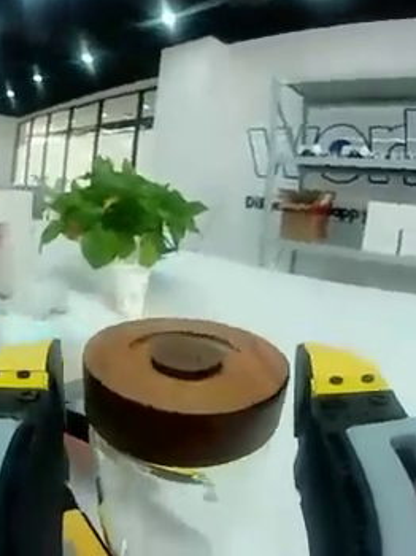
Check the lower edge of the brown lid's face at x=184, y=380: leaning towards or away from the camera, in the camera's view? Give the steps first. Normal (right, down, forward): (0.16, -0.91, -0.38)
Result: Towards
